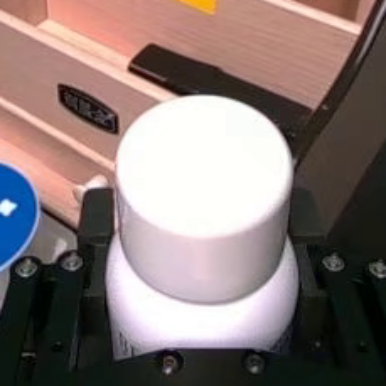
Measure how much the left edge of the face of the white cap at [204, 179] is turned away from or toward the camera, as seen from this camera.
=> 0°
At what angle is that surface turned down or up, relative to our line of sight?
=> 38° up
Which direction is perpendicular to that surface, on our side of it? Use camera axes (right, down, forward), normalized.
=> [-0.01, -0.60, -0.80]
